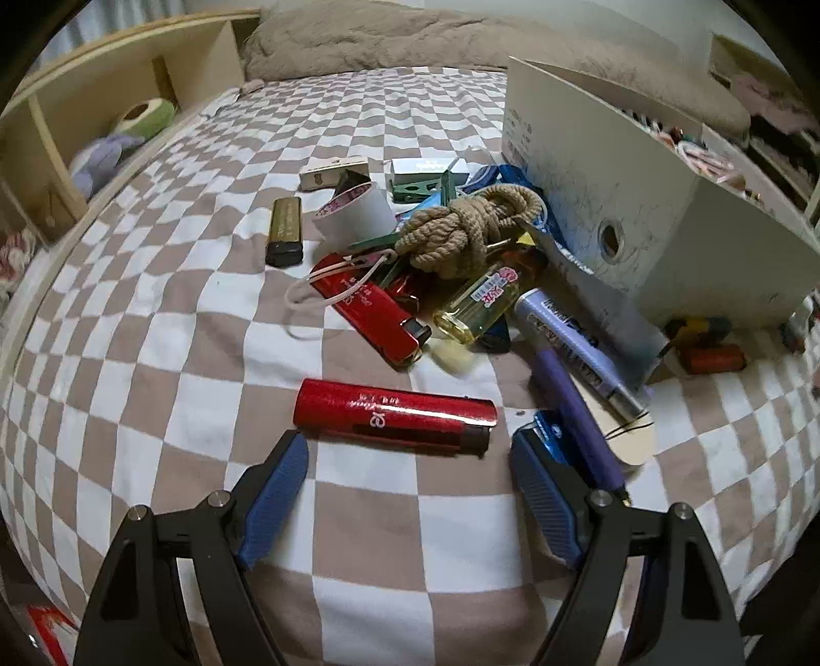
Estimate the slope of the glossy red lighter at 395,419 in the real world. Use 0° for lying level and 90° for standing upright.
1°
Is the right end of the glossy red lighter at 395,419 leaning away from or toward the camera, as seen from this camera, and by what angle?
3° toward
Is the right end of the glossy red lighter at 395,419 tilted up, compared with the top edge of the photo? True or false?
false
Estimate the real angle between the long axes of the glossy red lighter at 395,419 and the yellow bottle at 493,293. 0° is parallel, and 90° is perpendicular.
57°
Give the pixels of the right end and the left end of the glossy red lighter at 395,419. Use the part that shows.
495,435 and 296,398
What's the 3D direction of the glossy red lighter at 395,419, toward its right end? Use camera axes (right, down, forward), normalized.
(0.98, 0.17, -0.05)
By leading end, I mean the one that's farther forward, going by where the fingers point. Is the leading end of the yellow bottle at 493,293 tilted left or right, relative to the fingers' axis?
right
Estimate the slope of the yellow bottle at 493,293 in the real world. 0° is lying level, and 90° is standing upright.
2°
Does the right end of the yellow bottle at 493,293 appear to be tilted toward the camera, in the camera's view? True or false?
false
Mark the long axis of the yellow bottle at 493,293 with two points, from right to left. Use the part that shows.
538,249 and 447,337
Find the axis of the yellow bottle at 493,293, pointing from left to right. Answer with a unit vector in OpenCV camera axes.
(0.68, -0.59, 0.43)
